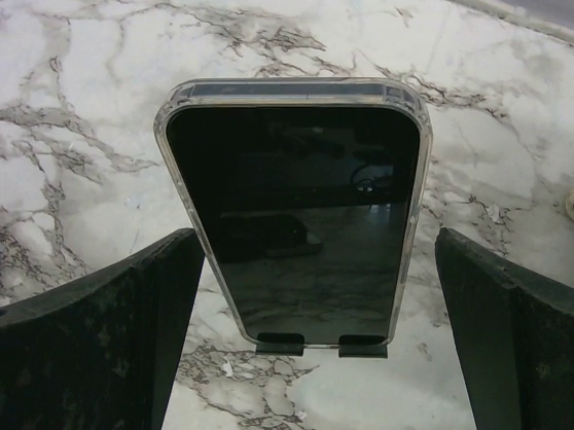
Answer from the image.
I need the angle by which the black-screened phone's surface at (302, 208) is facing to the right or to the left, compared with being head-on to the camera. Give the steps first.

Normal (right, down, forward): x=-0.12, y=0.76, z=-0.63
Result: 8° left.

